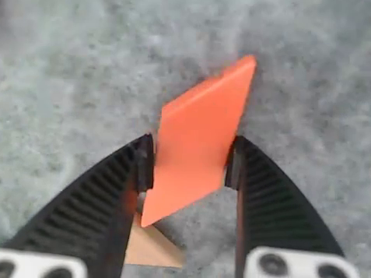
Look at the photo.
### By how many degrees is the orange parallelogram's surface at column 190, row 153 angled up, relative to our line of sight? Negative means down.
-36

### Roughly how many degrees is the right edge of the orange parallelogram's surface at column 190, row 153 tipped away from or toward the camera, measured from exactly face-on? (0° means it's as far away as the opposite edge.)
away by 2°

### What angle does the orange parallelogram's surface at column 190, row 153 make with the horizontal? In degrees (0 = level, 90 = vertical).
2°

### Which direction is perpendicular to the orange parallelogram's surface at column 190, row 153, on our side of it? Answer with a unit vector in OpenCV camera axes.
(0.02, 0.55, -0.83)

